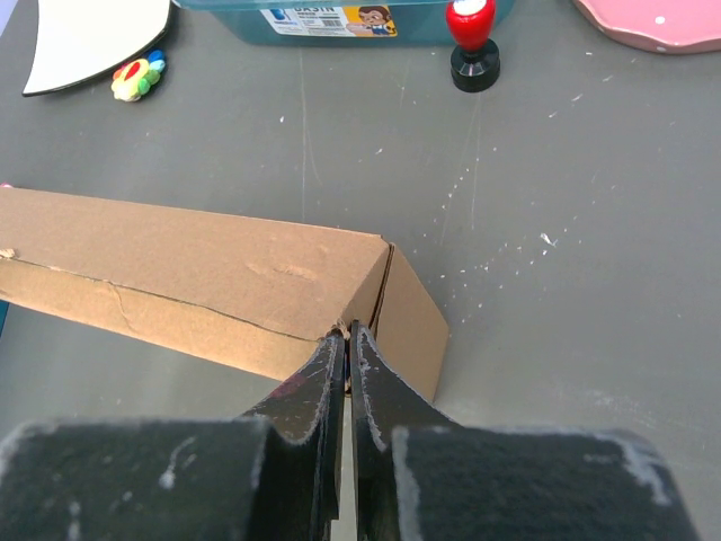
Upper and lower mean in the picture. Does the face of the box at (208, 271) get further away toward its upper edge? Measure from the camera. Yes.
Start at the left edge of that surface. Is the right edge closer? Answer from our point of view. Yes.
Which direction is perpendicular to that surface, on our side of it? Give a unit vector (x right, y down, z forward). x=-0.10, y=-0.76, z=-0.64
